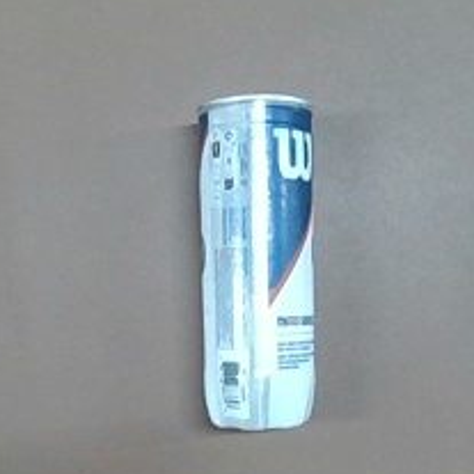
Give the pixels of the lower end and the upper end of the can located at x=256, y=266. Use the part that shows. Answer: x=259, y=428 and x=252, y=94
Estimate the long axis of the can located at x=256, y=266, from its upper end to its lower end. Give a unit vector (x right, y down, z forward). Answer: x=0.03, y=1.00, z=-0.09
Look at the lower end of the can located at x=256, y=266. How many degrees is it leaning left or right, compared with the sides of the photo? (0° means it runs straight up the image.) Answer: Right by 1°
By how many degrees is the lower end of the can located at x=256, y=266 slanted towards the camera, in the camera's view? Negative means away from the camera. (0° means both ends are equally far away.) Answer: 4
